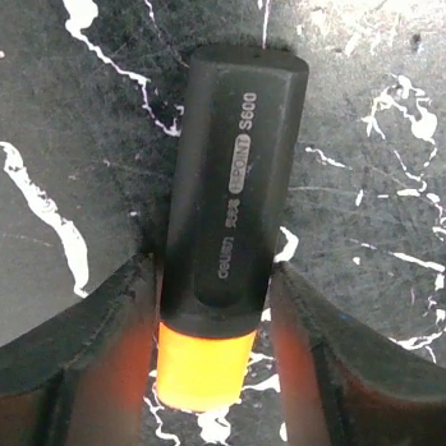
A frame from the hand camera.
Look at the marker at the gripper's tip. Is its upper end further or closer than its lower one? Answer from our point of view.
closer
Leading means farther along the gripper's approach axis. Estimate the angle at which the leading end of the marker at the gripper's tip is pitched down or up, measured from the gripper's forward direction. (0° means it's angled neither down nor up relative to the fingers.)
up by 71 deg
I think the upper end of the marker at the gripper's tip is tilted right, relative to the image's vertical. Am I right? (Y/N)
Y
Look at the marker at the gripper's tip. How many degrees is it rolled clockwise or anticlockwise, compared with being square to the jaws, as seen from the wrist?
clockwise by 8 deg
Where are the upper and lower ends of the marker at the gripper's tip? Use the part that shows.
x=255, y=47 and x=196, y=411
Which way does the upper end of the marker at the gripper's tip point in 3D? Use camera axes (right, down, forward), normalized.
[0.13, -0.83, -0.54]
